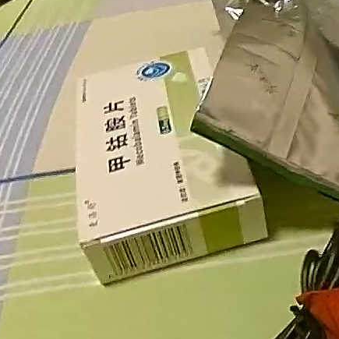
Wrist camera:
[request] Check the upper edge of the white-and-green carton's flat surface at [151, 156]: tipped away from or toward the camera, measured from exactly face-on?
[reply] away from the camera
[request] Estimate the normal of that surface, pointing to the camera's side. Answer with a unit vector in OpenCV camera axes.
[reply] x=-0.21, y=-0.74, z=-0.64
